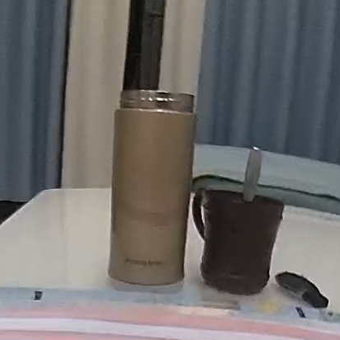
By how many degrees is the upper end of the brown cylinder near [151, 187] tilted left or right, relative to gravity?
Left by 1 degree.
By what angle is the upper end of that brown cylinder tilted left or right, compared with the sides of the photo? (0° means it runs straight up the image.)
Right by 3 degrees.
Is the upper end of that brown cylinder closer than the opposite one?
Yes.
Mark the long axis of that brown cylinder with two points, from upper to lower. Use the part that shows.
[157, 90] and [145, 285]
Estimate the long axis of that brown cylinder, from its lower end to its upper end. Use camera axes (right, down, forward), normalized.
x=0.07, y=-0.99, z=-0.11
